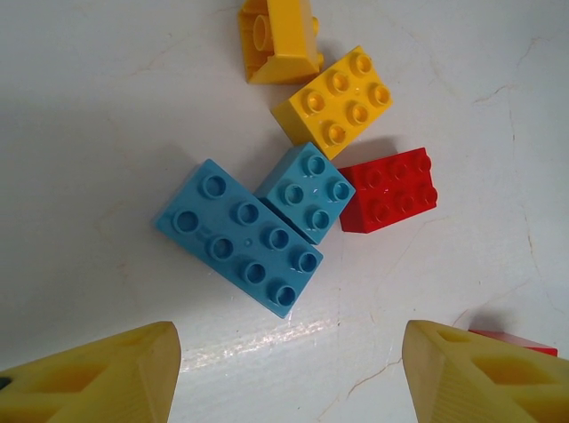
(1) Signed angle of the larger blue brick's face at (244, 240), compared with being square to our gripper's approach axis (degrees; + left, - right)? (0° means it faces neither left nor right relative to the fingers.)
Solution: -31
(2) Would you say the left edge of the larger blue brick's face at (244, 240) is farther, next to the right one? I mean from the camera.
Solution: no
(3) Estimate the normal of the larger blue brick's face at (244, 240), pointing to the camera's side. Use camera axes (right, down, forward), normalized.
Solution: [0.46, -0.03, -0.89]
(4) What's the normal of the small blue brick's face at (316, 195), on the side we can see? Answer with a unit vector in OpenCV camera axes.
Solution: [0.43, -0.01, -0.90]
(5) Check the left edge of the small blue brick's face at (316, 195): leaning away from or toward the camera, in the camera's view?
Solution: toward
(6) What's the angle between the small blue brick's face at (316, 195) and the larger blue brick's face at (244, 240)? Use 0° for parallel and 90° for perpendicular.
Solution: 3 degrees
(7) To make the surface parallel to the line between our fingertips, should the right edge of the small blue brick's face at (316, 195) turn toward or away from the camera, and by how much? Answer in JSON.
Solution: {"turn": "toward", "degrees": 26}
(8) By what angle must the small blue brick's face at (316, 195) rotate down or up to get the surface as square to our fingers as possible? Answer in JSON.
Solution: {"turn": "down", "degrees": 26}
